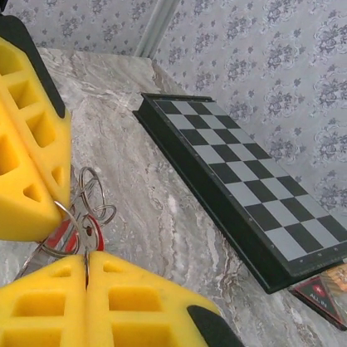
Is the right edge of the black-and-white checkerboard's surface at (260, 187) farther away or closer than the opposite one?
farther away

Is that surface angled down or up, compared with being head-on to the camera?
up

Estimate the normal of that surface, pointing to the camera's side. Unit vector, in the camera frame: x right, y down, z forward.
[0.46, -0.68, -0.57]

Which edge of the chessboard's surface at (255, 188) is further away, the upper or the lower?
upper

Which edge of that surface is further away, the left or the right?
right

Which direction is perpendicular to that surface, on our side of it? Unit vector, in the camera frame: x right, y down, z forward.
[0.46, -0.68, -0.57]

